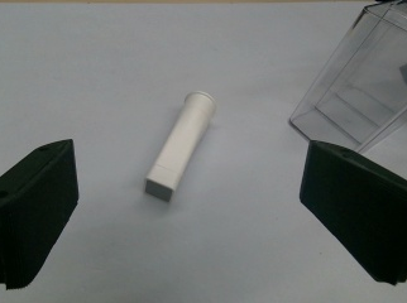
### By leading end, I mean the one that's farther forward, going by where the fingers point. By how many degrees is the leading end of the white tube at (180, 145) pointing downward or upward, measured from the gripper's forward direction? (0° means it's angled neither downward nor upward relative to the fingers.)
34 degrees upward.

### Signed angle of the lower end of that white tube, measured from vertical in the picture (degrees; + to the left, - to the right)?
27

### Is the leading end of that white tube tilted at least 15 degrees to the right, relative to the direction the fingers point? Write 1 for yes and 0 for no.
1

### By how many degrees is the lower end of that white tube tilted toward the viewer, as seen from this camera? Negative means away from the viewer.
40

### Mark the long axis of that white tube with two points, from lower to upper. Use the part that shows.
(154, 196) and (206, 93)

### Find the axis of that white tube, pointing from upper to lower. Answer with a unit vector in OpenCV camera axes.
x=-0.31, y=0.72, z=-0.62

